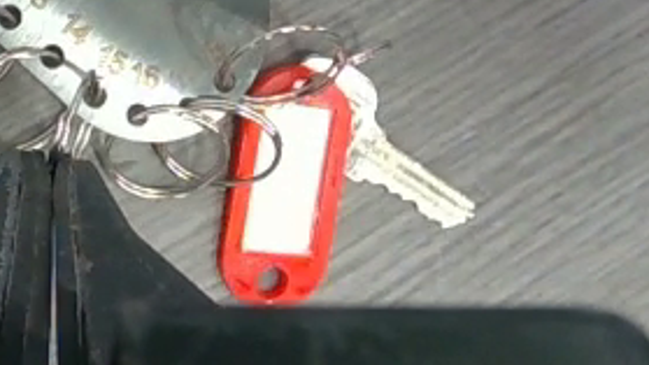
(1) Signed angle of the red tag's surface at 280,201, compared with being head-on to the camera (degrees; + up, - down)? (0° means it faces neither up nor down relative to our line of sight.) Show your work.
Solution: Normal (right, down, forward): x=0.43, y=0.20, z=-0.88
Result: -14
